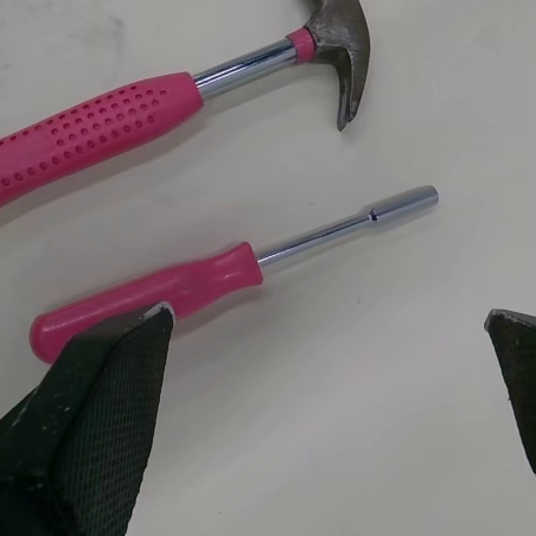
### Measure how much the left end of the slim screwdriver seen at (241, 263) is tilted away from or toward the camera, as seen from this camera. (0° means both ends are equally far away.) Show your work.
Ends: left (27, 336); right (438, 196)
Axis, right to left (right, down, forward): [-0.90, 0.32, -0.28]
Result: 17° toward

